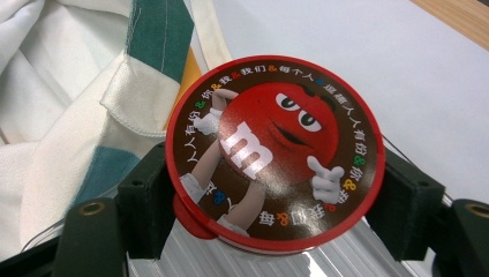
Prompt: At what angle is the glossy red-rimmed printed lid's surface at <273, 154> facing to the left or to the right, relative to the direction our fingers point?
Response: Right by 1°

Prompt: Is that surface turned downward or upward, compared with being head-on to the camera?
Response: Up

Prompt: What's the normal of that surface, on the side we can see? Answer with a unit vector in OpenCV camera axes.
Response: (0.02, -0.43, -0.90)

